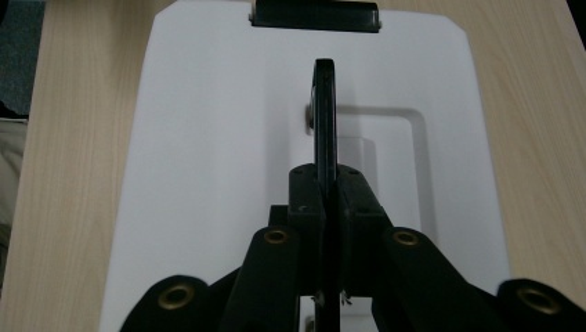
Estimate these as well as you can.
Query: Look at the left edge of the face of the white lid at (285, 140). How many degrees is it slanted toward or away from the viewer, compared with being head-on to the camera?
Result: 3 degrees toward the viewer
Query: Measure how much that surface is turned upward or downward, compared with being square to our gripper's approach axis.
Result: 33 degrees upward
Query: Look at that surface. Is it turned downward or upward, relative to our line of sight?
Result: Upward
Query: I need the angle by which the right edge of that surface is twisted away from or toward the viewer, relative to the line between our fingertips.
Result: 4 degrees away from the viewer
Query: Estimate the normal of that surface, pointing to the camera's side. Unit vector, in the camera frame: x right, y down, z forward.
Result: x=0.07, y=-0.25, z=-0.97
